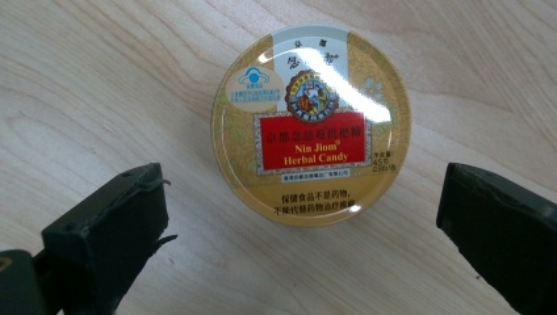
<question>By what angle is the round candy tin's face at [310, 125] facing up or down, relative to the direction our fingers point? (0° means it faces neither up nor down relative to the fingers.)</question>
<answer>8° up</answer>
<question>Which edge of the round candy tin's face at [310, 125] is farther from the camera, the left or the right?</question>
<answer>the right edge</answer>
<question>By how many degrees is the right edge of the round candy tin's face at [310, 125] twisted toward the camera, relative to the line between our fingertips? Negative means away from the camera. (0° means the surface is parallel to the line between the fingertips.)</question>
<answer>-6</answer>
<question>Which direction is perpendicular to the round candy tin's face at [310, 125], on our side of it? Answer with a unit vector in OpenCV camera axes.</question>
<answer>x=0.11, y=0.17, z=-0.98</answer>
